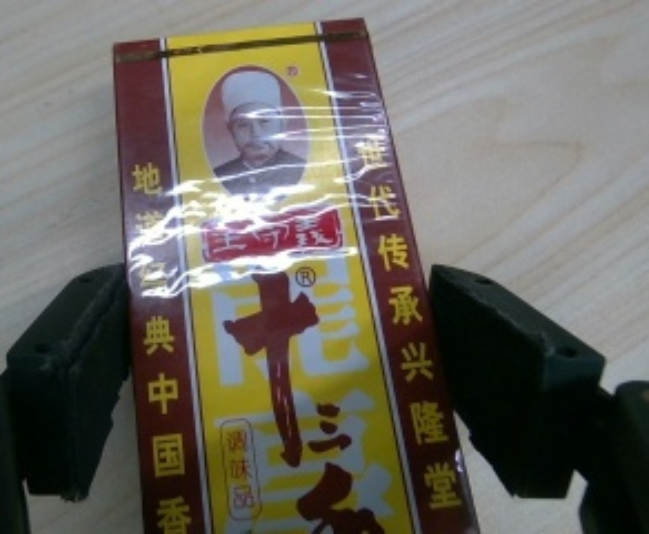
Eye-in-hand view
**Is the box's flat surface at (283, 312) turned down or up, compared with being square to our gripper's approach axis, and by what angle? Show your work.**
Normal (right, down, forward): [0.17, -0.25, -0.95]
Fingers: [-0.17, -0.30, 0.94]
Result: Up by 32 deg.

